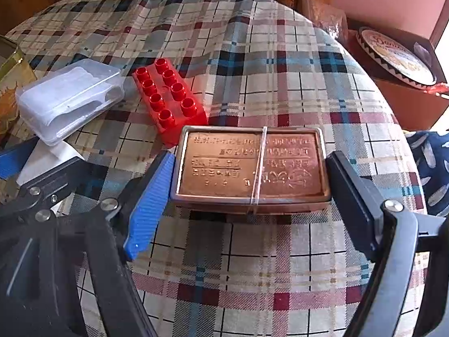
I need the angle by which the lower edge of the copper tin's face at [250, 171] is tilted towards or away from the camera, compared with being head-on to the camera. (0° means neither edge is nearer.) 25 degrees towards
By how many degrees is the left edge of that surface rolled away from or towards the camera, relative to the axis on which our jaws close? 0 degrees
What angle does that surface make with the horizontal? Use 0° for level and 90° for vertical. 4 degrees
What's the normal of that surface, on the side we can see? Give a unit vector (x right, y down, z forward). [-0.09, -0.44, -0.90]
